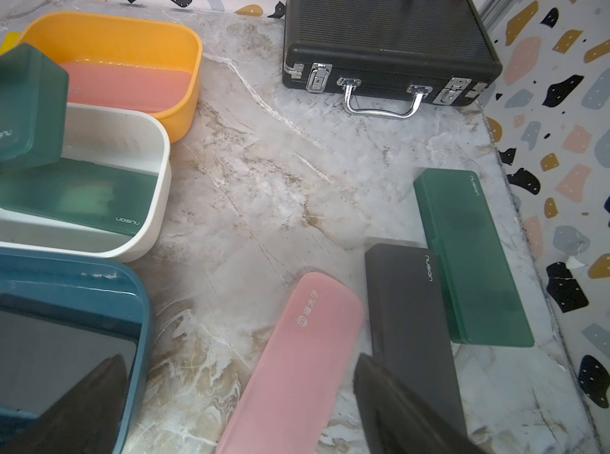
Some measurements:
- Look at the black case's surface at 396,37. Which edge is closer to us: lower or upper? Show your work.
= Normal (right, down, forward): (0.25, -0.40, -0.88)
Result: lower
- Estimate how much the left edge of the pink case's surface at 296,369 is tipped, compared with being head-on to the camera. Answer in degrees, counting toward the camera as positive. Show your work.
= Normal (right, down, forward): (0.27, -0.37, -0.89)
Result: 14
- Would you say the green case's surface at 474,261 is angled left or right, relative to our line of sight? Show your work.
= Normal (right, down, forward): (0.23, -0.38, -0.90)
Result: right
